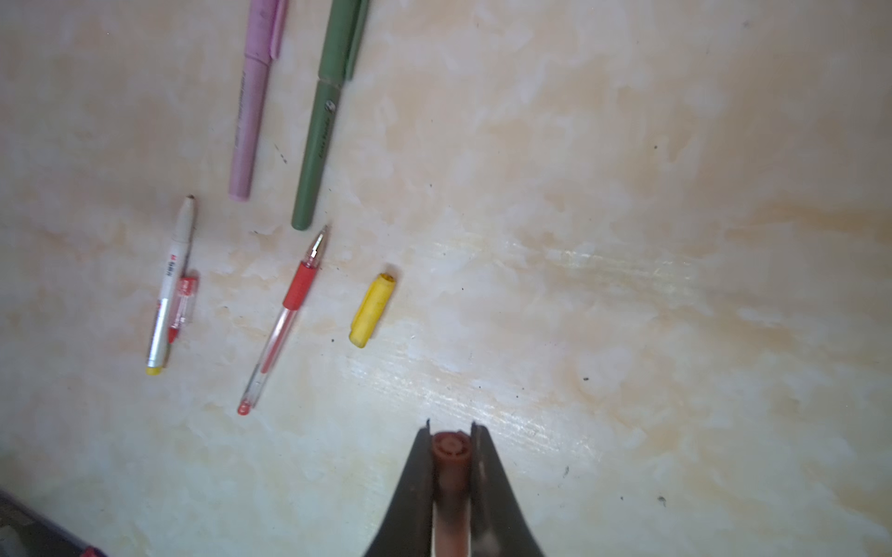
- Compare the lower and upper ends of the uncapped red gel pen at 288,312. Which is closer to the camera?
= upper
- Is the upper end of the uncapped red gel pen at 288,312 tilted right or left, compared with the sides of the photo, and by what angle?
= 24° right
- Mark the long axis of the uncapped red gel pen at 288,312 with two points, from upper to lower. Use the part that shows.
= 327,226 and 242,415
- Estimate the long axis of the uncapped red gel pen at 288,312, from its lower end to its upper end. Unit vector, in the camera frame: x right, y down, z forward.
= x=0.50, y=-0.82, z=-0.28
